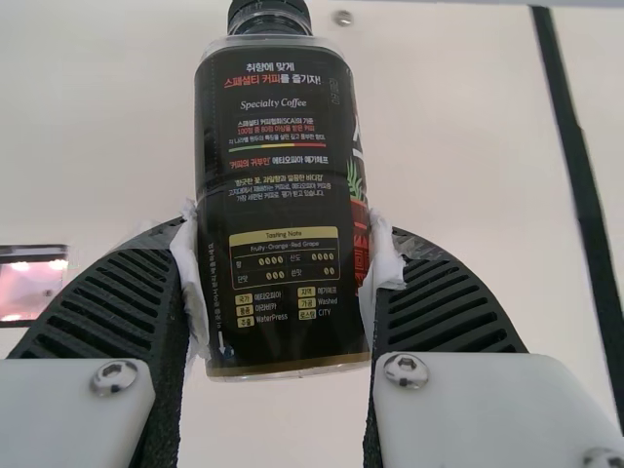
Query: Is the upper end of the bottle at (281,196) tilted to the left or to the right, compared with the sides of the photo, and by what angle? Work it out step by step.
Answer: Ends: upper (275,0); lower (287,377)
Result: 2° left.
